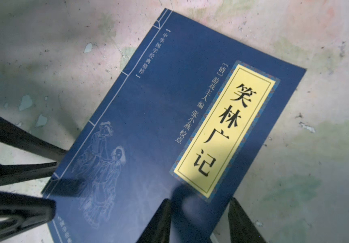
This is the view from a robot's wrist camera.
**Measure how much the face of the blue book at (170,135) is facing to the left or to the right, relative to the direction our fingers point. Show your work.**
Normal (right, down, forward): (-0.31, -0.21, -0.93)
Fingers: (0.14, -0.42, 0.90)
Result: Left by 12 degrees.

